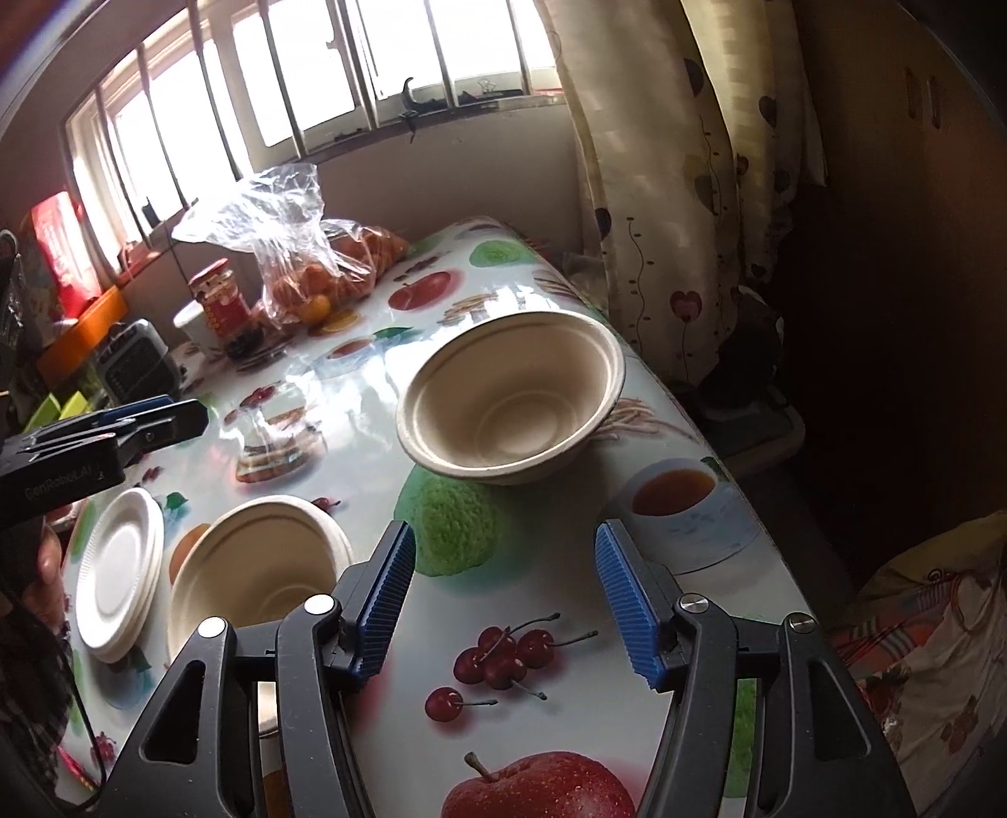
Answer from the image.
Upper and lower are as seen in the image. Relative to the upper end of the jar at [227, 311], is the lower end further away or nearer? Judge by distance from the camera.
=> Further away
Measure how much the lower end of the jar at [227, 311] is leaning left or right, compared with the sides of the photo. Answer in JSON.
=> {"direction": "right", "degrees": 27}
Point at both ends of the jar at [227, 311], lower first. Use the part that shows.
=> [249, 353] and [206, 267]
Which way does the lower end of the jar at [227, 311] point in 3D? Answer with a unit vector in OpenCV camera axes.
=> x=0.17, y=0.74, z=0.65
